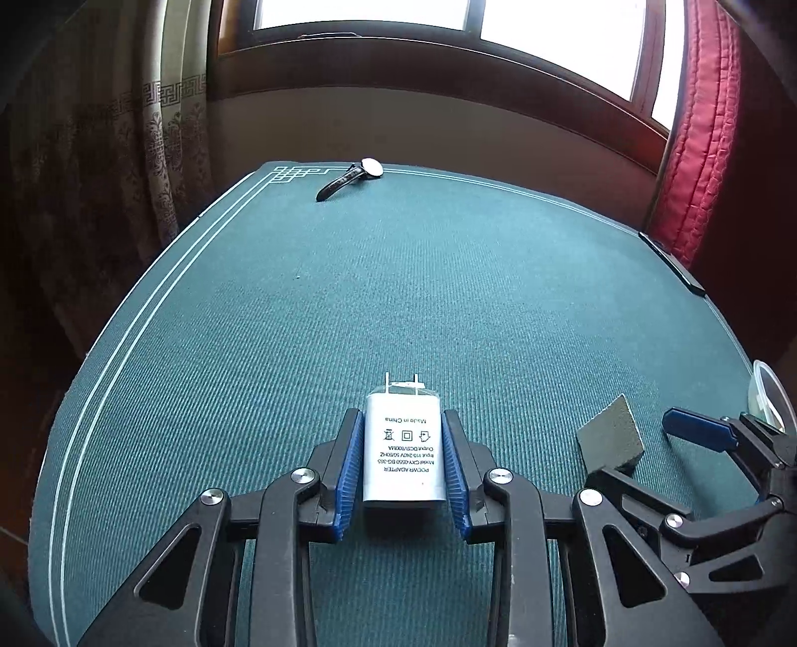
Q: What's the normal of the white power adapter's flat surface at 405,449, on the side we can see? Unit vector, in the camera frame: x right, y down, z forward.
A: x=0.09, y=-0.64, z=-0.76
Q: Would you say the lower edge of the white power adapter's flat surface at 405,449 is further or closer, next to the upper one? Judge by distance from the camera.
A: closer
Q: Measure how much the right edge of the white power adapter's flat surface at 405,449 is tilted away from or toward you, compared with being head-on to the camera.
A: 6° away
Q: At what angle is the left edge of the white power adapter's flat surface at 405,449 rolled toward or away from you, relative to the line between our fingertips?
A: 4° toward
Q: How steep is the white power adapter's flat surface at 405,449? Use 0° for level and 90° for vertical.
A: 5°
